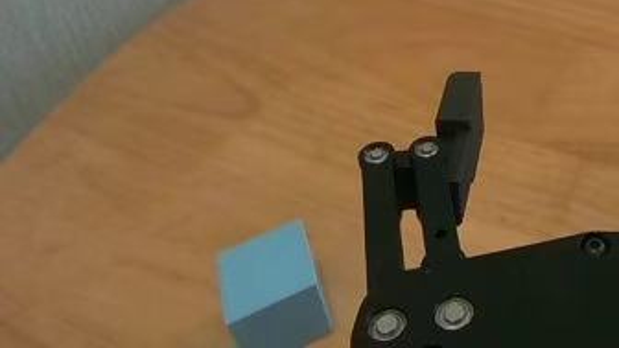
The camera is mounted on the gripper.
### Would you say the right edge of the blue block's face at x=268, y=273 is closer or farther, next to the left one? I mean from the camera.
Closer.

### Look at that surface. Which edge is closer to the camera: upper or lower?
Lower.

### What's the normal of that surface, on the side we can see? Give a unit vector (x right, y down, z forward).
x=-0.25, y=-0.65, z=-0.72

